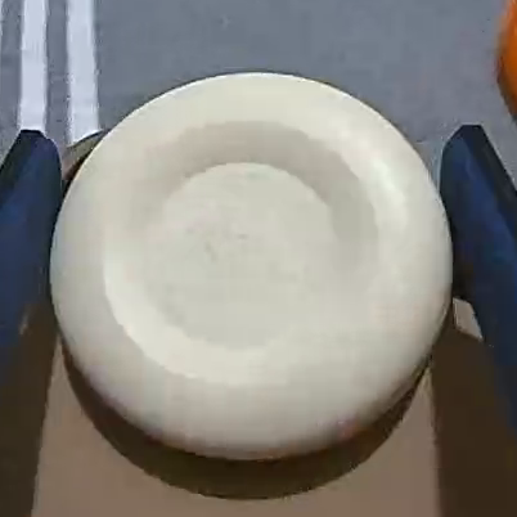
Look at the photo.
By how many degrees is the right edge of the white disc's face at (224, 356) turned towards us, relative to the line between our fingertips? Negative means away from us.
7
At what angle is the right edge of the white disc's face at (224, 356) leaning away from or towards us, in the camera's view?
Towards by 7°
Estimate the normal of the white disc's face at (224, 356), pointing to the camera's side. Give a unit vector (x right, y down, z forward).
[-0.09, -0.23, -0.97]
